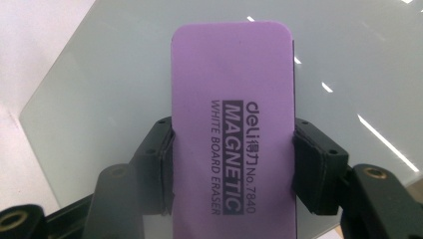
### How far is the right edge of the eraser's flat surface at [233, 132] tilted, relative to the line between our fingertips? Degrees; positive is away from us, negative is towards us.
-5

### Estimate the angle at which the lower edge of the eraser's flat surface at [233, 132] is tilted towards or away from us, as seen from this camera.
4 degrees away from us.

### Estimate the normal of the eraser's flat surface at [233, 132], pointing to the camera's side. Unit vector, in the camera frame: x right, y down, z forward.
x=-0.08, y=0.00, z=-1.00

